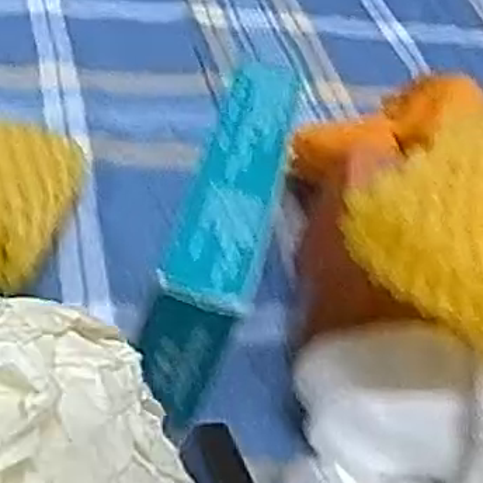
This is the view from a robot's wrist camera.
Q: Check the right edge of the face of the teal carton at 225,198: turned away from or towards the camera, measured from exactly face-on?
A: away from the camera
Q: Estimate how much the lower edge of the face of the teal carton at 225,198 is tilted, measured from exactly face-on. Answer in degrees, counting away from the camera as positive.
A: -46
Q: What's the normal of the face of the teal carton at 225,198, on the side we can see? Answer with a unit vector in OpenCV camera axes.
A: [0.22, -0.67, -0.71]
